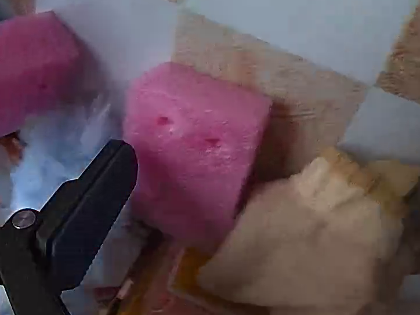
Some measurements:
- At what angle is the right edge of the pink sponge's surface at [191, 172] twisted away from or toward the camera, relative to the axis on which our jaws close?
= 12 degrees toward the camera.
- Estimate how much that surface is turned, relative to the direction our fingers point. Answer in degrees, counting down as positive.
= 5
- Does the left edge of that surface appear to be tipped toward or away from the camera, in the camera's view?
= Away from the camera.
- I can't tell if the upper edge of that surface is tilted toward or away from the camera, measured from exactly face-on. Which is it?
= Toward the camera.
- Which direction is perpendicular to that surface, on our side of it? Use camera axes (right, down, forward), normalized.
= (-0.37, 0.60, -0.71)
